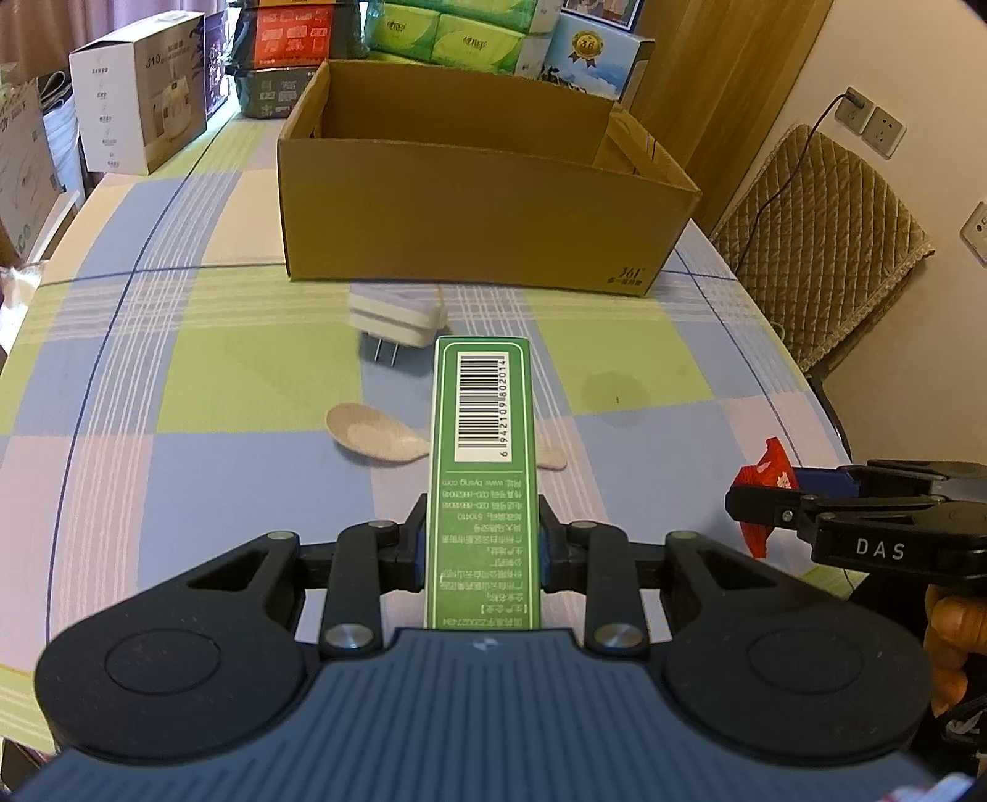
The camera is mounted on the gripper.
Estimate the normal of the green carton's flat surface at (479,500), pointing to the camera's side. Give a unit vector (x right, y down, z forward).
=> x=0.03, y=-0.48, z=-0.88
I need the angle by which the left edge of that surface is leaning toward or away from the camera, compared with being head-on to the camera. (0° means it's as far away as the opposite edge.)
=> 0°
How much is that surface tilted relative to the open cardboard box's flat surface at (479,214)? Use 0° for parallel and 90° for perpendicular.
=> 87°
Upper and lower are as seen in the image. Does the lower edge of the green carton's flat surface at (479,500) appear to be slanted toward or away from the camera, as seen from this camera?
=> toward the camera
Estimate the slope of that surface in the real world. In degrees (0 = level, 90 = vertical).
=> 13°
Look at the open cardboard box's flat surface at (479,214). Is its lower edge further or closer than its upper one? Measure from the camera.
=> further
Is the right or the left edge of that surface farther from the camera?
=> the right edge
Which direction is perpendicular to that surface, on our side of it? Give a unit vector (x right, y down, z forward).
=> x=0.15, y=0.85, z=-0.51
